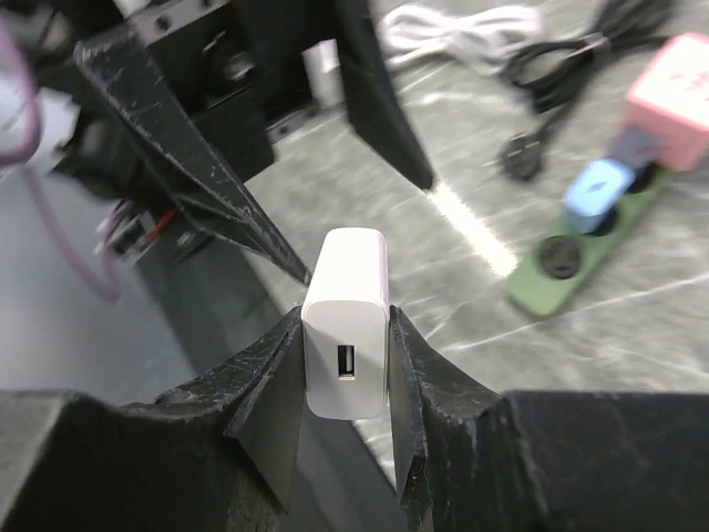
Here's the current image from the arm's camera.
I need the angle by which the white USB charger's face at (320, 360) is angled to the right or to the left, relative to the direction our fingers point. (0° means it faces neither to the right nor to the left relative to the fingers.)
0°
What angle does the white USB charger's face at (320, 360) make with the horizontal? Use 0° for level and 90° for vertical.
42°
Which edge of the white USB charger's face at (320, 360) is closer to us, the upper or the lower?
Upper
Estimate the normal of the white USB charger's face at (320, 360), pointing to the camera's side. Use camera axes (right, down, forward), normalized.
(-0.04, 0.39, -0.92)
